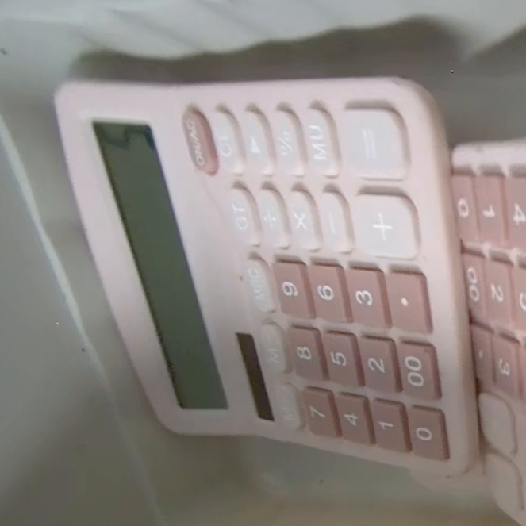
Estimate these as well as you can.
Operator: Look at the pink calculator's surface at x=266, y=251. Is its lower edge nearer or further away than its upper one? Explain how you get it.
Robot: Normal (right, down, forward): [-0.75, 0.13, -0.65]
Result: Further away
